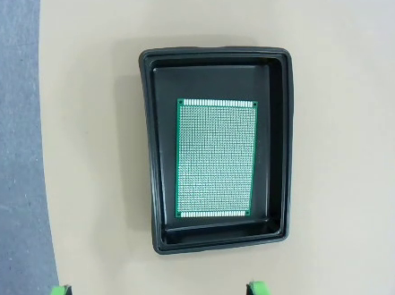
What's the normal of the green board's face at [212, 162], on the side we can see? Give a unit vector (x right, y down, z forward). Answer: x=0.17, y=0.16, z=-0.97
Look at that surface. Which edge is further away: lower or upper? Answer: Lower.
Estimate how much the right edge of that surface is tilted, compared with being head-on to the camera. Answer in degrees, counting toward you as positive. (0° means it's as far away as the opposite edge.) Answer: -12
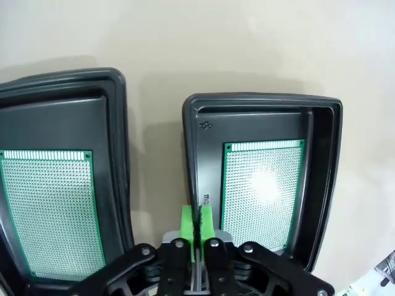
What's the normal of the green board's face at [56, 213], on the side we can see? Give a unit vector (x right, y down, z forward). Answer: x=0.28, y=0.21, z=-0.94
